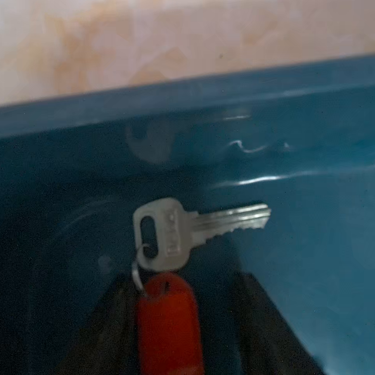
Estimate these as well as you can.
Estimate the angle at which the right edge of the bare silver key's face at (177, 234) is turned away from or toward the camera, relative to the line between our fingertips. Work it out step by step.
Normal (right, down, forward): [0.11, -0.04, -0.99]
Line between the fingertips: [1.00, -0.01, 0.02]
Result: away from the camera by 5°
